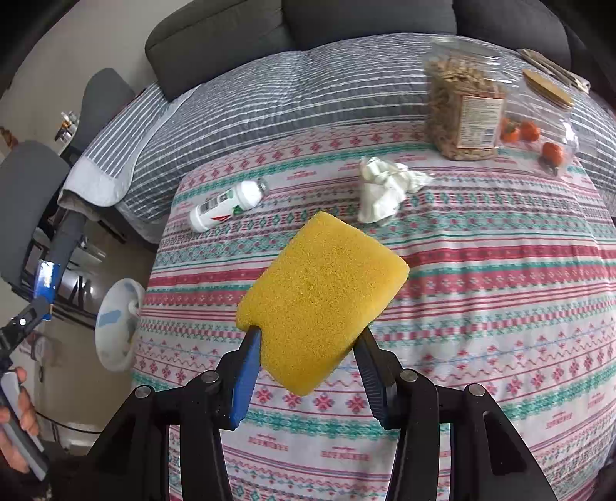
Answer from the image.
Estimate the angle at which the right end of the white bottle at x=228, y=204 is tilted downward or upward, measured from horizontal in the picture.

27 degrees upward

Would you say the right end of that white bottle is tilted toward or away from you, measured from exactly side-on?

Toward me

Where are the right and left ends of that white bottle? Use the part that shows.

x=267, y=185 and x=189, y=225

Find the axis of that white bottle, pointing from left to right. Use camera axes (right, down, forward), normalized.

x=0.93, y=-0.36, z=-0.08

